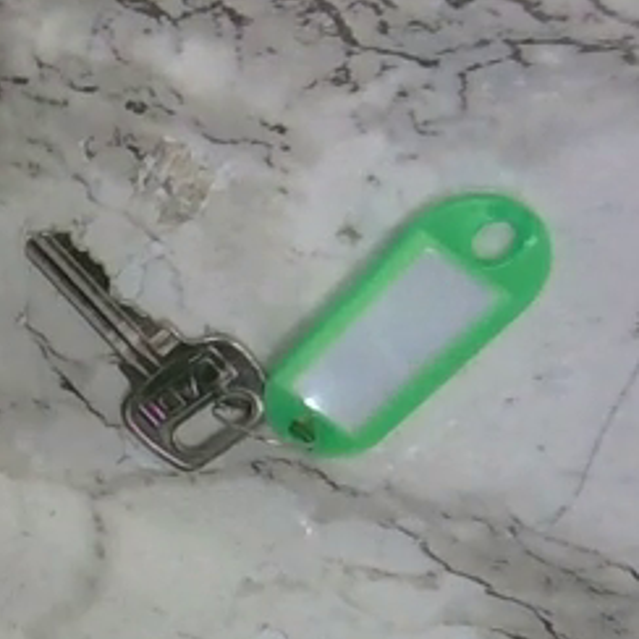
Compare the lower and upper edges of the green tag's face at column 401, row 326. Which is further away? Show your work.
Normal (right, down, forward): x=0.08, y=0.29, z=-0.95
Result: the lower edge
